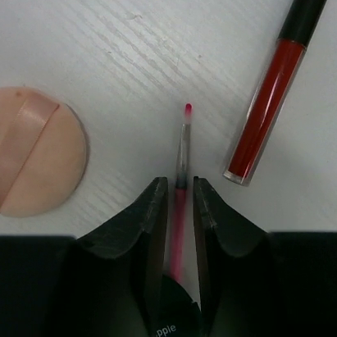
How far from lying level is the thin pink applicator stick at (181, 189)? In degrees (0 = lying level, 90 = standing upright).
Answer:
1°
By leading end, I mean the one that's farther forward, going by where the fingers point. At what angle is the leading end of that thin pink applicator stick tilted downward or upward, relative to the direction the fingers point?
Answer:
45° upward
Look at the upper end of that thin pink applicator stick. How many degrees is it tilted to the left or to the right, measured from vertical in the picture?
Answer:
4° to the right
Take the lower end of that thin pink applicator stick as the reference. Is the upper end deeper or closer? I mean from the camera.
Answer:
Closer
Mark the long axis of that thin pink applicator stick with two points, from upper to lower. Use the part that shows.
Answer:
(187, 103) and (174, 282)
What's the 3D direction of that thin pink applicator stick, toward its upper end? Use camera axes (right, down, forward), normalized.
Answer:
x=0.07, y=-0.98, z=-0.16
